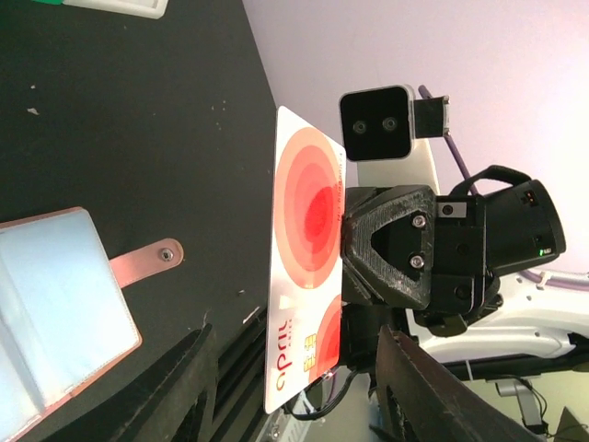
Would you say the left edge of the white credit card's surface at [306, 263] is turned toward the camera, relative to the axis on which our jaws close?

yep

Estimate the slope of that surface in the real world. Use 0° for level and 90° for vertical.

18°

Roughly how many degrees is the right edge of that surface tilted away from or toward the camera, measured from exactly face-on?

64° away

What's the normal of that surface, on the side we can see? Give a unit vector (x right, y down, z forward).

[0.88, 0.03, -0.48]

